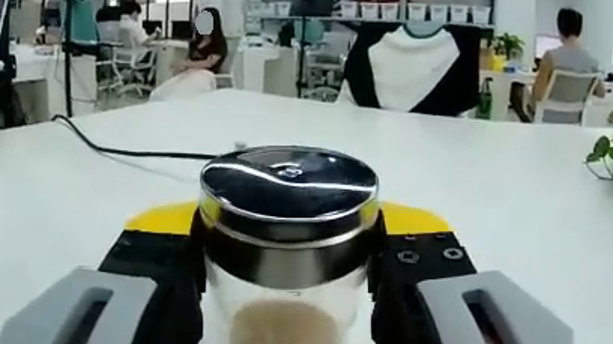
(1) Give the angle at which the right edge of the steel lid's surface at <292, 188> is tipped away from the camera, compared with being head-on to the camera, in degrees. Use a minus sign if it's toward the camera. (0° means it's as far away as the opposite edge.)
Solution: 4
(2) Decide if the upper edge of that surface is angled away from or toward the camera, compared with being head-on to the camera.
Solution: away from the camera
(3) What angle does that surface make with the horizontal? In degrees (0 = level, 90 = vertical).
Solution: 7°
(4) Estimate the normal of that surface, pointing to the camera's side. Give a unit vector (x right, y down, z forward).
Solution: [0.06, -0.85, -0.53]
